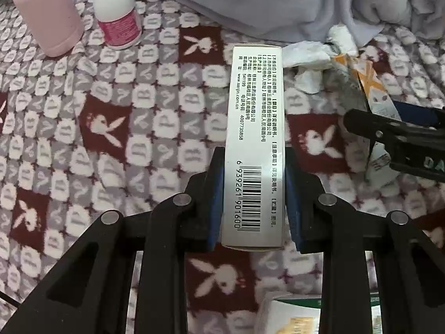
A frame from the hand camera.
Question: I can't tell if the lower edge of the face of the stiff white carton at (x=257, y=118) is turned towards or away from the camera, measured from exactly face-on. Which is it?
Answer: Towards.

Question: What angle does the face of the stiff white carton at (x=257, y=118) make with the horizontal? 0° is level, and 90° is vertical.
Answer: 11 degrees.

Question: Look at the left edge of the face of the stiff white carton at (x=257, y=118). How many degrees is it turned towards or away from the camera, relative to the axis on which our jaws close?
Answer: Towards by 1 degree.

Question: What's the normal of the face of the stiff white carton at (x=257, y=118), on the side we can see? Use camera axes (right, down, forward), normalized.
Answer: (-0.10, -0.13, -0.99)

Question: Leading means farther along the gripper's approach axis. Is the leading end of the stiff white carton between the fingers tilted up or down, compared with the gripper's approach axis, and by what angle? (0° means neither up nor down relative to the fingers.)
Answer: Up by 53 degrees.

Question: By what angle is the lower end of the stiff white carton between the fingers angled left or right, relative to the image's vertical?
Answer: Left by 2 degrees.

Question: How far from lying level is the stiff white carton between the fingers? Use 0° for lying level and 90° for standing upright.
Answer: 11 degrees.

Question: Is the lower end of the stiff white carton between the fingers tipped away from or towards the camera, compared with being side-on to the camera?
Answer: Towards.

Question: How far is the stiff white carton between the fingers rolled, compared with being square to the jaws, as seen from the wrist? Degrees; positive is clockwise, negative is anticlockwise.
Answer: 2

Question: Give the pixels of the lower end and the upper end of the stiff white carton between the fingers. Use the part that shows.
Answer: (x=252, y=251) and (x=258, y=44)

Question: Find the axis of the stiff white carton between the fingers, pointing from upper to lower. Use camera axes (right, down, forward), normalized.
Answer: (-0.06, 0.99, -0.09)

